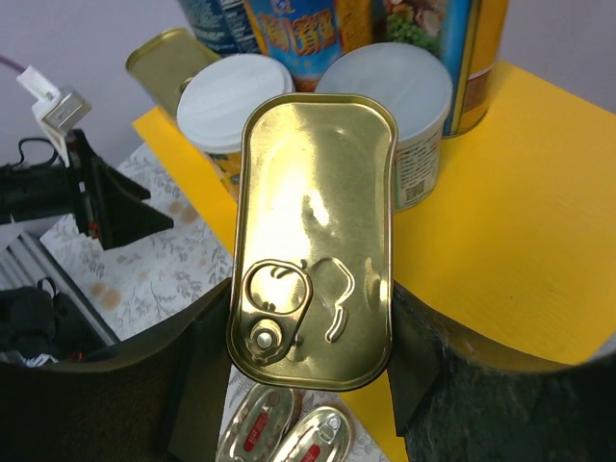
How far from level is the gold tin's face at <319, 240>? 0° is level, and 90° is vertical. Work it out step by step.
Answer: Normal (right, down, forward): x=-0.08, y=-0.23, z=-0.97
Up: x=-0.21, y=-0.46, z=-0.86
Result: 16°.
